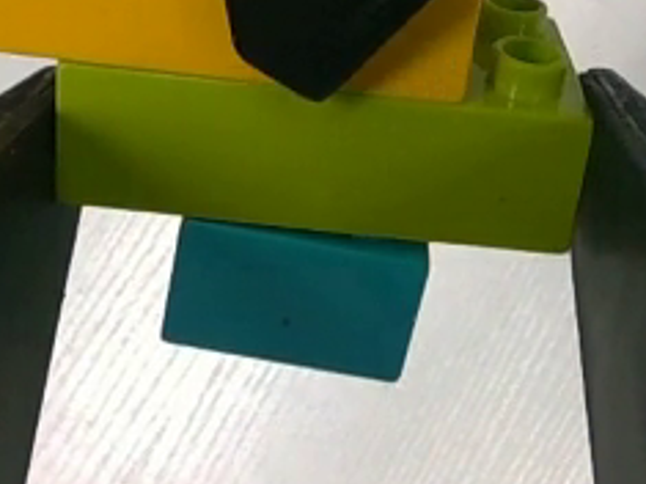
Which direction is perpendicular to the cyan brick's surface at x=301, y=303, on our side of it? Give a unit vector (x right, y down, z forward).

x=-0.05, y=0.53, z=-0.84

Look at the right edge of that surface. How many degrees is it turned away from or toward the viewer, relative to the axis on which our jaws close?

1 deg toward

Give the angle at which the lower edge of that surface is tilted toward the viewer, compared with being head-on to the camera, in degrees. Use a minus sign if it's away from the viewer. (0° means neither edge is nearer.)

-35

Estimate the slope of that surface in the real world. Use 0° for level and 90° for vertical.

32 deg

